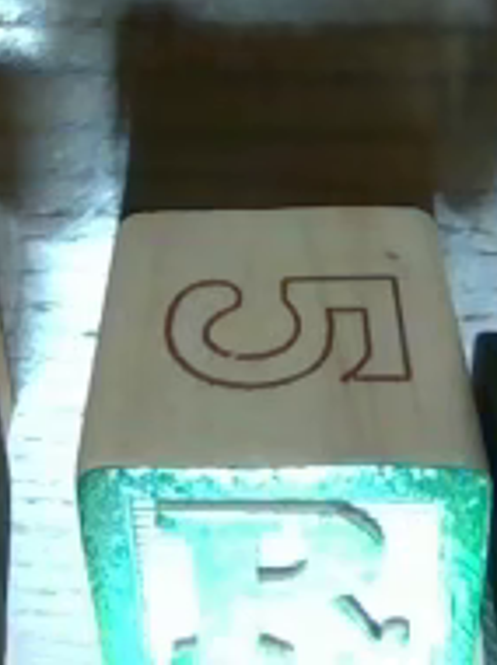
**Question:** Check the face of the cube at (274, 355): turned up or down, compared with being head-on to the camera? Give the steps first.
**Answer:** Normal (right, down, forward): (-0.01, -0.70, -0.71)
Result: up

